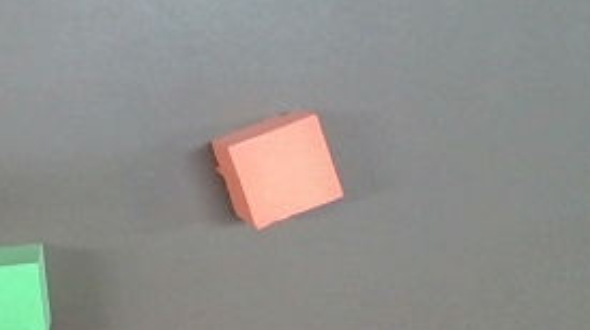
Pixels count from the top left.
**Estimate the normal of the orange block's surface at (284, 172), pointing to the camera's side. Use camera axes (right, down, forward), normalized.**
x=0.27, y=0.10, z=-0.96

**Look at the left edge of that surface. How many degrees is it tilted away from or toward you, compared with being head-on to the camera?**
toward by 15°

